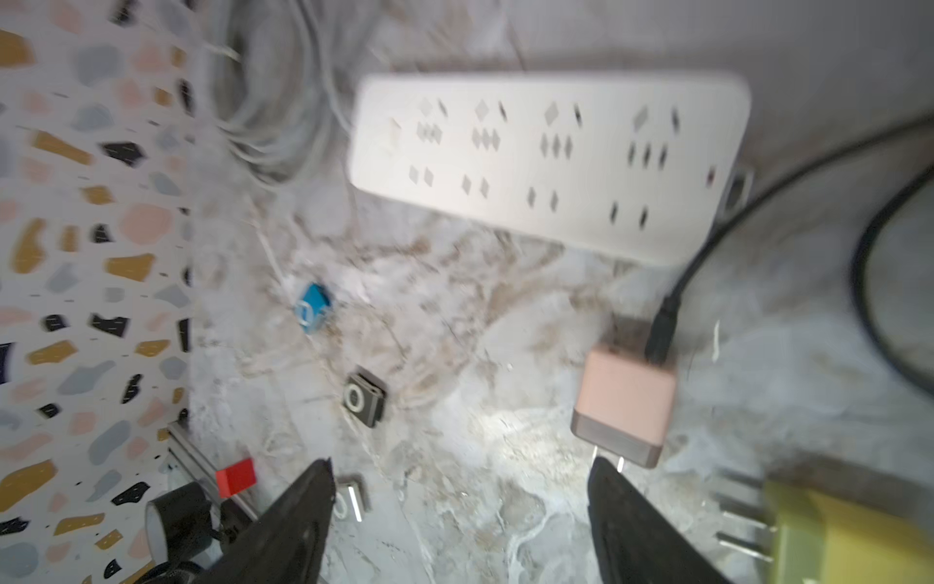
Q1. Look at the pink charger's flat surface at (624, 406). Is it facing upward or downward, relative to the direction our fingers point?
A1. up

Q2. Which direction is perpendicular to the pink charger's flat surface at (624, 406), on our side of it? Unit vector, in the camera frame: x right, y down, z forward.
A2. [-0.51, 0.03, -0.86]

